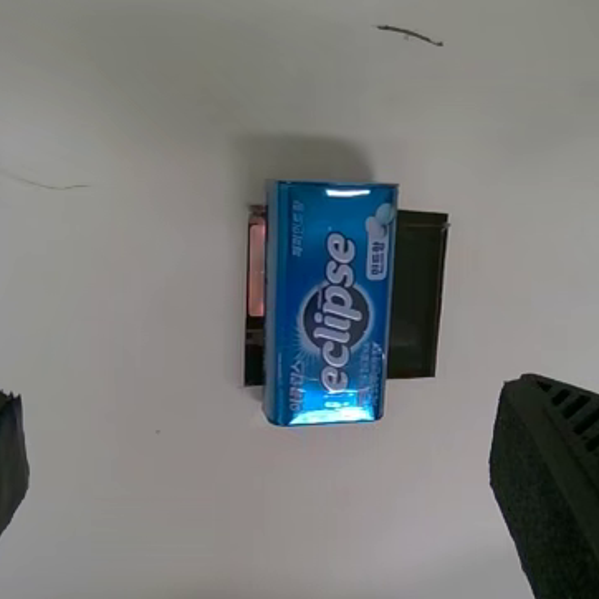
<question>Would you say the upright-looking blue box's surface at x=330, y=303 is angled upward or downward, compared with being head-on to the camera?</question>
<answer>Down.</answer>
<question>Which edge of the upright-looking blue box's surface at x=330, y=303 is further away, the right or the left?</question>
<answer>Right.</answer>
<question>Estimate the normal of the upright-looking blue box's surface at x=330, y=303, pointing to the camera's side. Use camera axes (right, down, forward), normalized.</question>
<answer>x=0.23, y=0.18, z=-0.96</answer>
